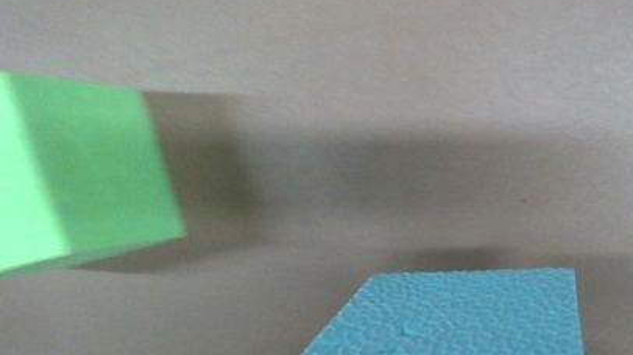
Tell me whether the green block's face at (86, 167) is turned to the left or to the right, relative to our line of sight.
to the right
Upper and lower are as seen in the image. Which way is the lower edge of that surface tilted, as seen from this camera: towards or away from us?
towards us
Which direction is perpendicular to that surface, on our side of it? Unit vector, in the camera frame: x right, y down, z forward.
(0.86, -0.26, -0.44)
